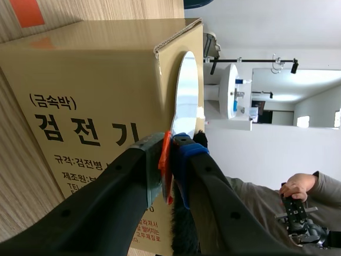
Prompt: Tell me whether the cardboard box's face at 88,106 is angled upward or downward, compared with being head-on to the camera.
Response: Downward.

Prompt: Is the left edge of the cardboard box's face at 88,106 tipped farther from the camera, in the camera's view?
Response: Yes.

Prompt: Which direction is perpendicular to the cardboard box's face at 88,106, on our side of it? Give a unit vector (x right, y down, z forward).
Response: [-0.33, 0.51, -0.80]

